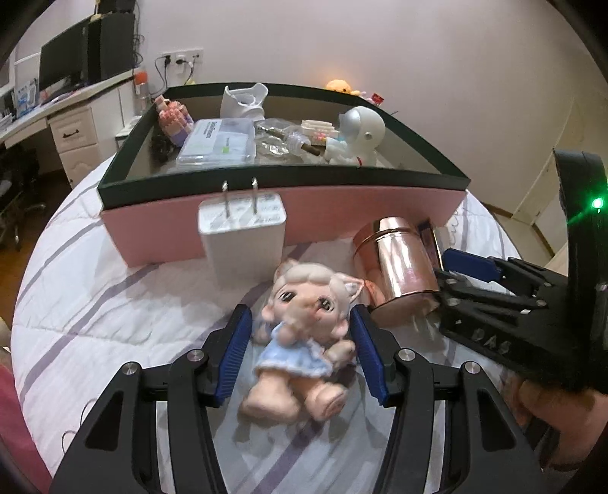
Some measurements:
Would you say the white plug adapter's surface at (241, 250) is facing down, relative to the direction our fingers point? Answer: Yes
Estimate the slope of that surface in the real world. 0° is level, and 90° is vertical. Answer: 89°
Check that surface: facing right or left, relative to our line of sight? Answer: Right
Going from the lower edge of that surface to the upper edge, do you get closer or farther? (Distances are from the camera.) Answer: Closer
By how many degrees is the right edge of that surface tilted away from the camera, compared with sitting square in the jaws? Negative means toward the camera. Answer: 17
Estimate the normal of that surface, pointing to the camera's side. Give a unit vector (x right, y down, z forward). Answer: (0.32, 0.73, -0.60)
